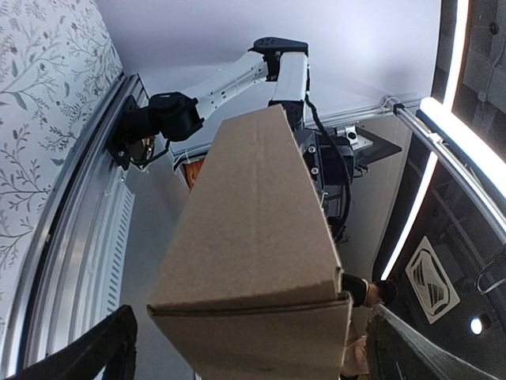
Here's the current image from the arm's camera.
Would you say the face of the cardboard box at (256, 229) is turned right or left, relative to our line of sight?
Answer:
left
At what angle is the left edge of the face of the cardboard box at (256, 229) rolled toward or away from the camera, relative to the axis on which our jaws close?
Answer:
14° away
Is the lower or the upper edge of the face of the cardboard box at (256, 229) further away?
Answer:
upper
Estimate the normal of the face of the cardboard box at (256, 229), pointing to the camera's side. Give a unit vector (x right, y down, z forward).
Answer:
x=-0.24, y=-0.85, z=-0.47
